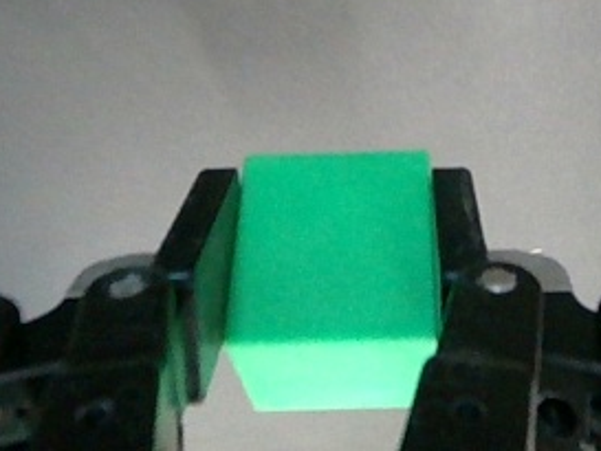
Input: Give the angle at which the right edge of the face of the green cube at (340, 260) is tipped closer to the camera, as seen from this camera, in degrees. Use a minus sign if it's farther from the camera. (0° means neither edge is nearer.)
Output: 6
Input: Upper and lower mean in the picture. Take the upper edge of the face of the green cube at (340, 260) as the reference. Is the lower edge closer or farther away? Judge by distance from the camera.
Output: closer
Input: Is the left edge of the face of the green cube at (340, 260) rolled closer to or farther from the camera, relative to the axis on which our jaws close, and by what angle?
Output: farther from the camera by 2 degrees
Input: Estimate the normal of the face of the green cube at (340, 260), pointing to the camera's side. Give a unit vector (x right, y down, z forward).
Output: x=-0.13, y=-0.42, z=-0.90
